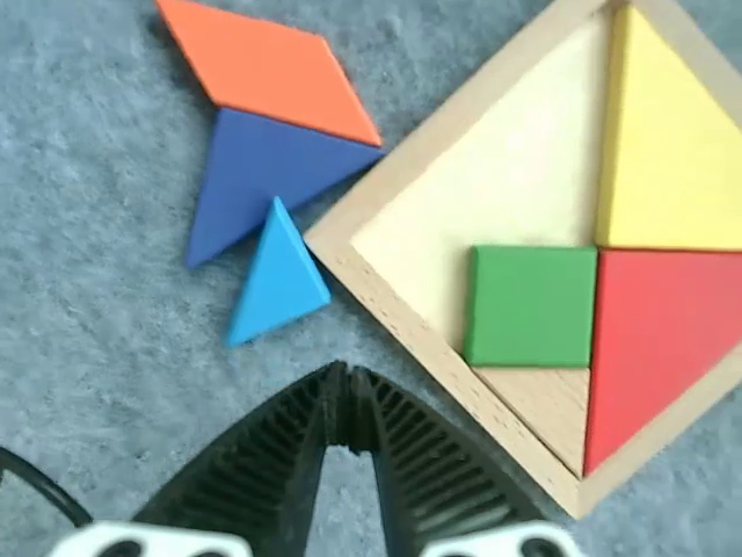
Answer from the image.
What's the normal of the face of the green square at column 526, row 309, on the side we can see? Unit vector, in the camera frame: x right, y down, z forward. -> [0.00, 0.08, -1.00]
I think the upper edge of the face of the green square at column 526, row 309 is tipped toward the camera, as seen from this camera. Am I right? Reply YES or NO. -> YES
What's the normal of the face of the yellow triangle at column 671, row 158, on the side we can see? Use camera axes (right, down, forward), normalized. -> [0.01, 0.07, -1.00]
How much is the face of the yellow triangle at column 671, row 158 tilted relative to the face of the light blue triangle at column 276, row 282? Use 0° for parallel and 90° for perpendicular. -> 2 degrees.
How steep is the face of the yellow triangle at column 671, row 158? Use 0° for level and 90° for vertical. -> 4 degrees.
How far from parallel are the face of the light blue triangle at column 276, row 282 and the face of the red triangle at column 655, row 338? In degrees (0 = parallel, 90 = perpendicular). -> 2 degrees.
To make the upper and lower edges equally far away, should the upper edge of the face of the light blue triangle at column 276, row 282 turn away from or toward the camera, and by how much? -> Turn it away from the camera by 6 degrees.
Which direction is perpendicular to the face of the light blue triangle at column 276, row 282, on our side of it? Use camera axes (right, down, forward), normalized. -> [-0.01, 0.10, -1.00]
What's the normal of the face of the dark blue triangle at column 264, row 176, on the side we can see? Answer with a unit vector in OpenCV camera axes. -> [0.02, 0.11, -0.99]
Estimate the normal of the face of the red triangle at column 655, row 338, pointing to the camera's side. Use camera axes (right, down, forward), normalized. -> [0.02, 0.11, -0.99]
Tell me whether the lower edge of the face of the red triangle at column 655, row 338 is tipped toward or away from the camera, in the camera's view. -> Away from the camera.
